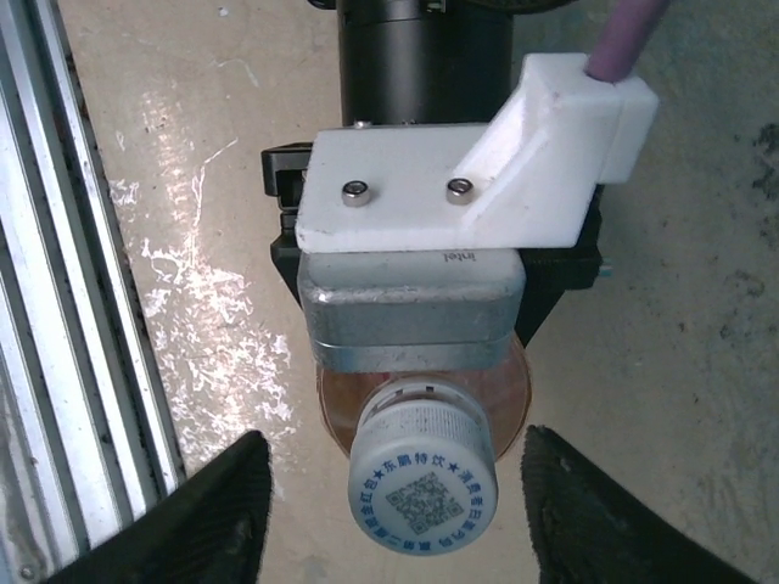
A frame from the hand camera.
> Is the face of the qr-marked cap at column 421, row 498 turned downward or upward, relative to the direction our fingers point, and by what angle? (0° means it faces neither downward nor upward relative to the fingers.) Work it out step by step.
Normal (right, down, forward): [-0.04, 0.35, -0.94]
Fingers: [0.01, -0.47, 0.88]
Result: Upward by 7°
